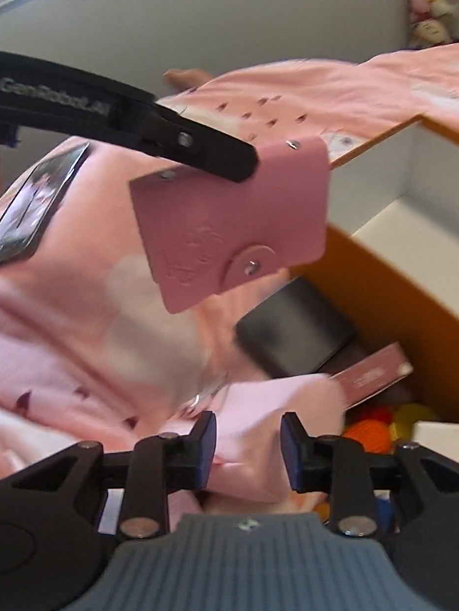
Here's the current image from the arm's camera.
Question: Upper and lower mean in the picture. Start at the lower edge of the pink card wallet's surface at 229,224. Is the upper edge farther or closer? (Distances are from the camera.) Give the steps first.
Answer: Normal (right, down, forward): (0.29, 0.48, -0.83)
Result: Closer

